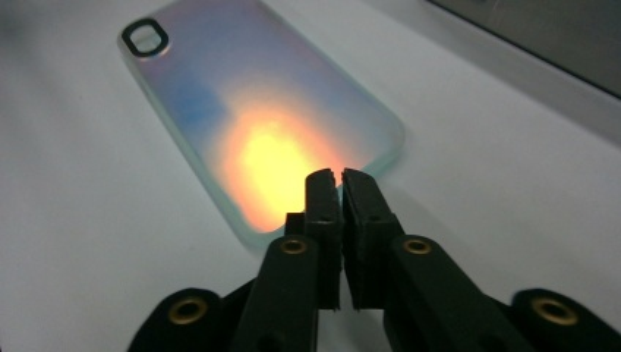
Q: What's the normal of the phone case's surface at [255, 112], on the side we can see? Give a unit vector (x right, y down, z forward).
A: (-0.07, -0.47, -0.88)
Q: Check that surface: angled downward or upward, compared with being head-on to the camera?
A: up
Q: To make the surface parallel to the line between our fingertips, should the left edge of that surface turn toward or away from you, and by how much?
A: turn it 5° toward me
